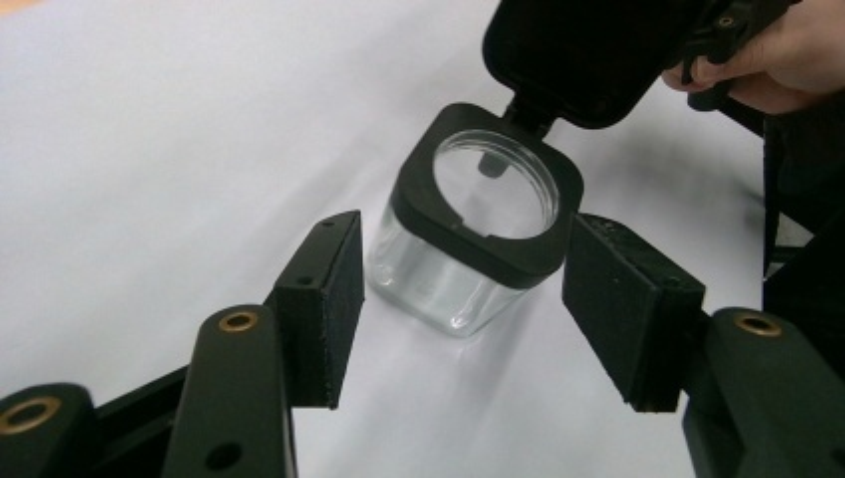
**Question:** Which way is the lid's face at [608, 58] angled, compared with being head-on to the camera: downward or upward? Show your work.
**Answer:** Normal (right, down, forward): x=-0.35, y=0.59, z=-0.73
Result: Downward

